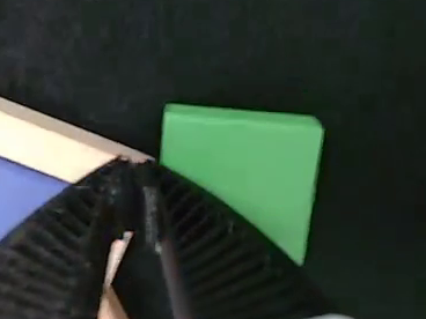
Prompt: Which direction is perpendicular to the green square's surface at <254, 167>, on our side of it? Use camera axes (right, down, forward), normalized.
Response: [0.00, 0.35, -0.93]

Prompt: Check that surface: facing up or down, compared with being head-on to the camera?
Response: Down

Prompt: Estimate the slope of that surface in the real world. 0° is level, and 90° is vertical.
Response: 5 deg

